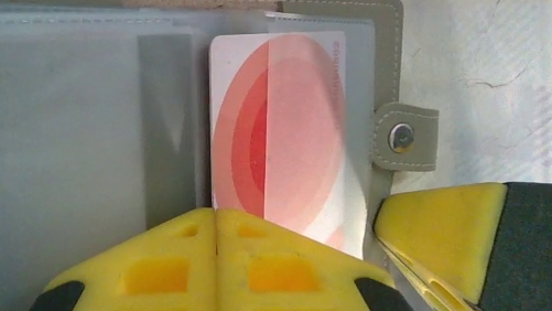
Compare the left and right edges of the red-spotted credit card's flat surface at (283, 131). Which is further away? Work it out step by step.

Normal (right, down, forward): [0.69, 0.22, -0.69]
Result: the right edge

